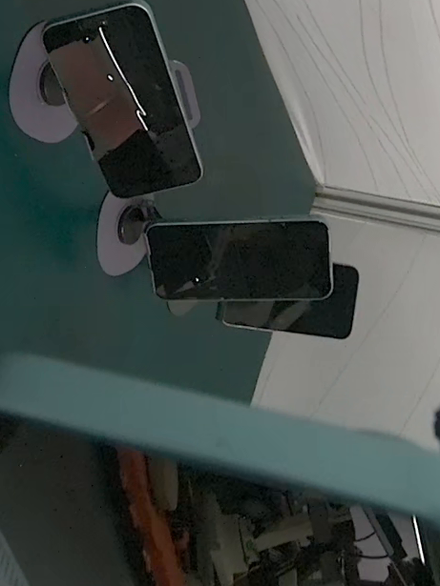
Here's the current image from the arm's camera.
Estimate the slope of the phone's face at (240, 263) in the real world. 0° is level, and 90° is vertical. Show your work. Normal (right, down, forward): x=-0.09, y=0.62, z=-0.78
Up: x=0.87, y=0.22, z=-0.44
Result: 66°
